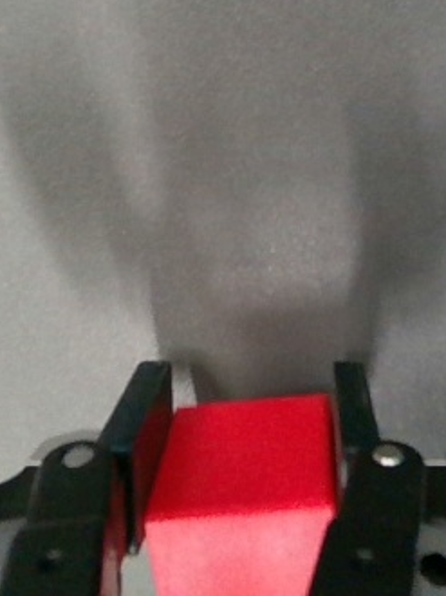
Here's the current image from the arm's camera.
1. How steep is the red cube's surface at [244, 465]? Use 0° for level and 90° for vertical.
85°
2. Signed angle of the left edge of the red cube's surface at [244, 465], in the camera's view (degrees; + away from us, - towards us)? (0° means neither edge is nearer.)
8
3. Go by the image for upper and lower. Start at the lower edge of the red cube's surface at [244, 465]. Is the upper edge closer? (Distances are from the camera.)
No
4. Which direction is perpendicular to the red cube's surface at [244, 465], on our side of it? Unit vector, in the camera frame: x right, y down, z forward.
[-0.10, -0.86, -0.50]
